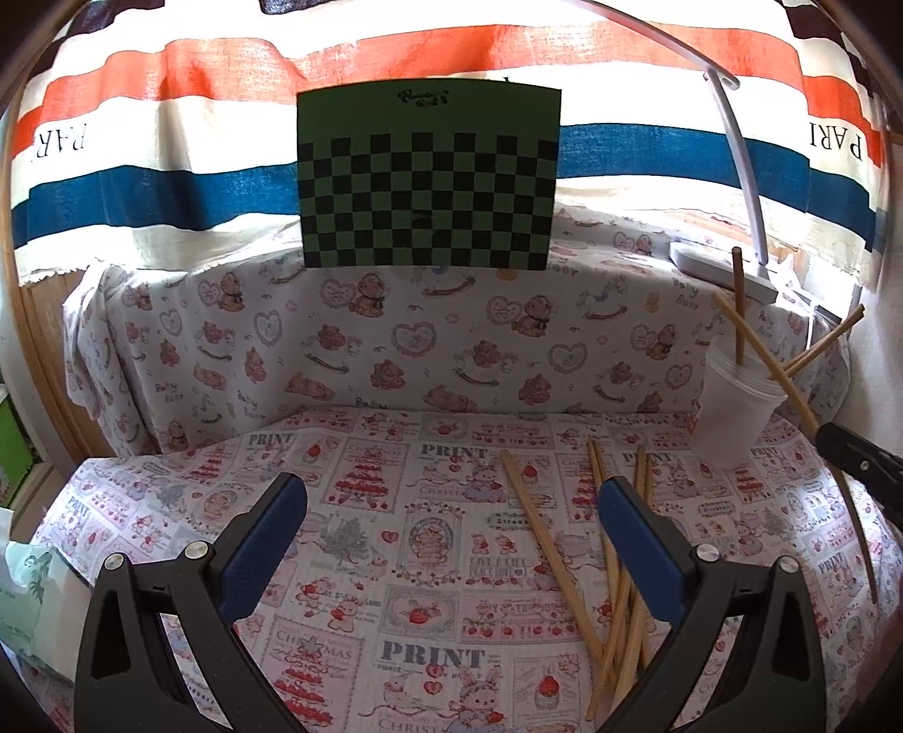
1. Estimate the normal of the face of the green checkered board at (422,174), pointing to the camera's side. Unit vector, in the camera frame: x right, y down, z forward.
[-0.01, 0.55, -0.84]
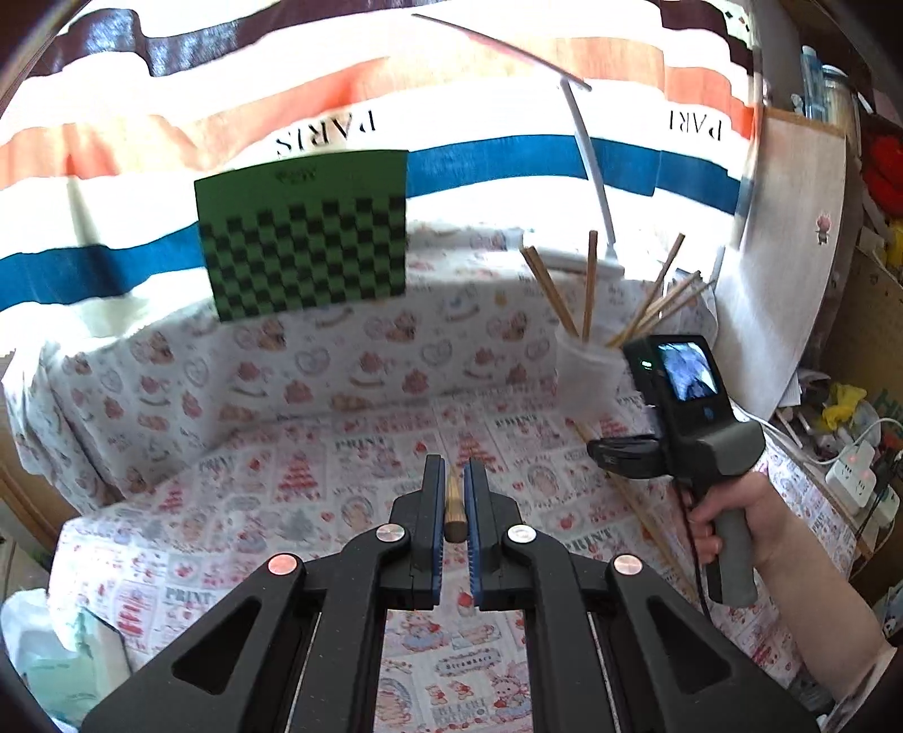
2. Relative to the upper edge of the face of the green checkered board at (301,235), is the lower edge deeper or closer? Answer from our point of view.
Deeper
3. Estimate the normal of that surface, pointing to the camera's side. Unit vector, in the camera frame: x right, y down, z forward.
[0.32, 0.58, -0.75]
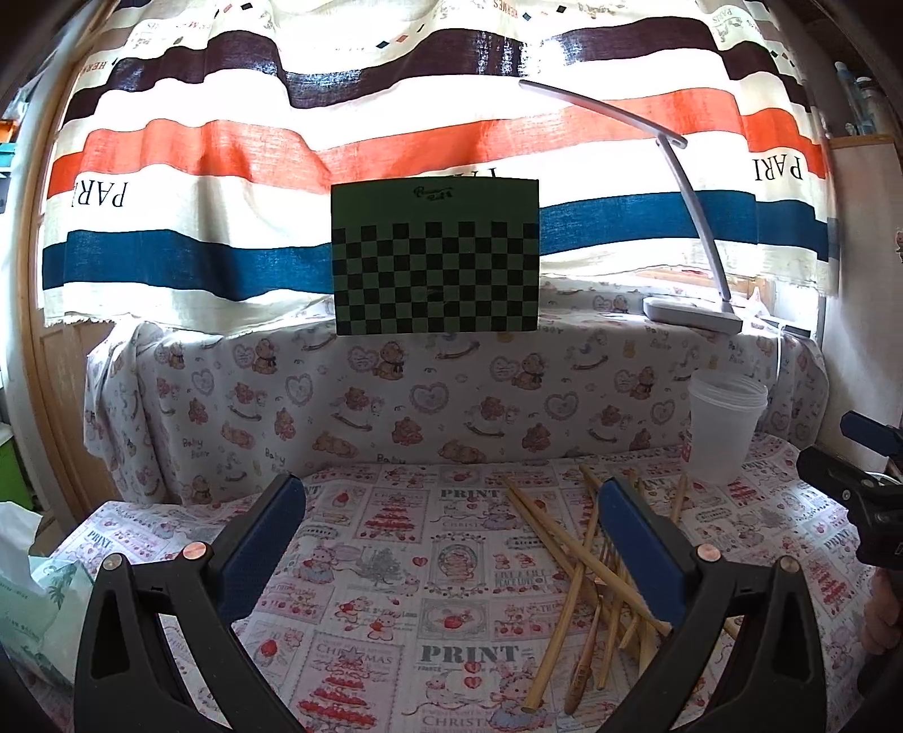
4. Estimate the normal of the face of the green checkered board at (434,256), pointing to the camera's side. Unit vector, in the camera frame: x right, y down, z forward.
[0.03, 0.32, -0.95]
